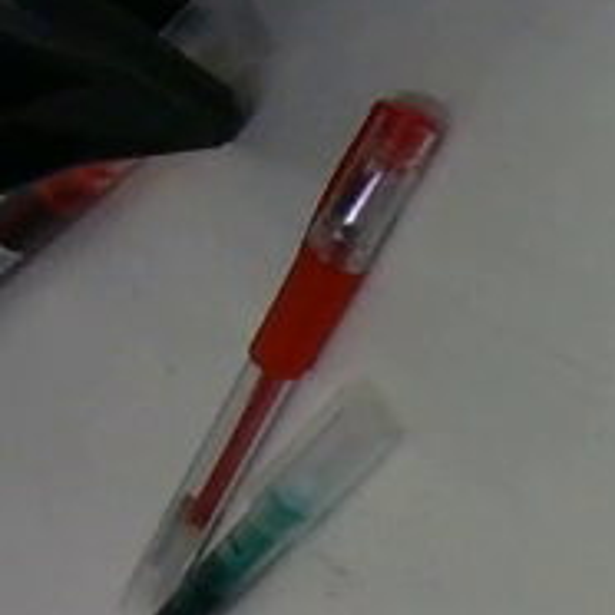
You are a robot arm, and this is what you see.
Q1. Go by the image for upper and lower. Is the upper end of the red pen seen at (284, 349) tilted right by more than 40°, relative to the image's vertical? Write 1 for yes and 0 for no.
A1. 0

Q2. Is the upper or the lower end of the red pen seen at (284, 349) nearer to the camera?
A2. Upper

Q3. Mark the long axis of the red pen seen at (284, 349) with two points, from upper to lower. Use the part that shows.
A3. (421, 97) and (147, 602)

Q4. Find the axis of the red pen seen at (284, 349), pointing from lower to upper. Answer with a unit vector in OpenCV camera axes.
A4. [0.41, -0.74, -0.54]

